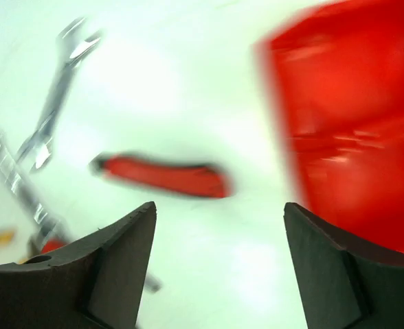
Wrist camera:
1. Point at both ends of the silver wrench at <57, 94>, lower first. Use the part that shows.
<29, 170> and <85, 18>
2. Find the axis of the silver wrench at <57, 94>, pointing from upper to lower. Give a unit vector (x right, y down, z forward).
x=-0.39, y=0.92, z=0.11
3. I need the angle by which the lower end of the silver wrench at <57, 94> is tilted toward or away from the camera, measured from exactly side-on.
4° away
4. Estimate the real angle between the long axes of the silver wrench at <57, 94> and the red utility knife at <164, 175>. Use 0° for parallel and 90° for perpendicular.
77°
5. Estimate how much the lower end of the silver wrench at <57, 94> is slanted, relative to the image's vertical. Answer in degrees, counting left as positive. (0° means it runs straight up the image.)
20
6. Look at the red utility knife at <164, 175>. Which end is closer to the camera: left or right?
right
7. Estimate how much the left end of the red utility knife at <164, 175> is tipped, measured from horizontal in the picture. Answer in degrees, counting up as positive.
10
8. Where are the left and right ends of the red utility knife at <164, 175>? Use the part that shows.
<91, 162> and <230, 187>
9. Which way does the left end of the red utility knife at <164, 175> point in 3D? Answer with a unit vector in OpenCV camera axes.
x=-0.98, y=-0.18, z=0.13
